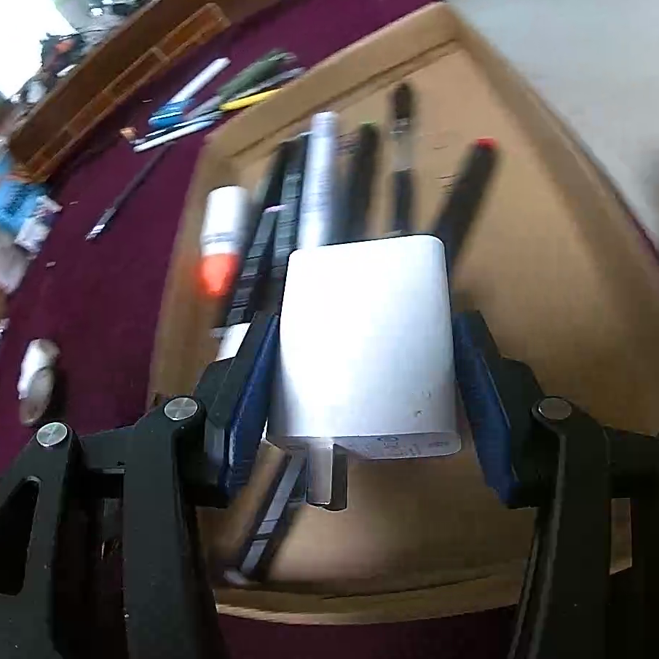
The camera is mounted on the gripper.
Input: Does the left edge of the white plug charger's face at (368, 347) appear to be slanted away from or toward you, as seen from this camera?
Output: away from me
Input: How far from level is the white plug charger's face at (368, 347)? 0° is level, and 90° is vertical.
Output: 21 degrees
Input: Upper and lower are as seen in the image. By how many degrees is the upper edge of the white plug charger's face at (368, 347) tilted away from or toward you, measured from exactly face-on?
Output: away from me by 19 degrees
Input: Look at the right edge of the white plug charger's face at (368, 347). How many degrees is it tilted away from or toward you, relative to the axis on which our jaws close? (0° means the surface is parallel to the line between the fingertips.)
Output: toward me by 9 degrees
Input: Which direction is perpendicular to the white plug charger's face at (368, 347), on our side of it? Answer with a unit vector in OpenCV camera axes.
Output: (-0.21, -0.36, -0.91)
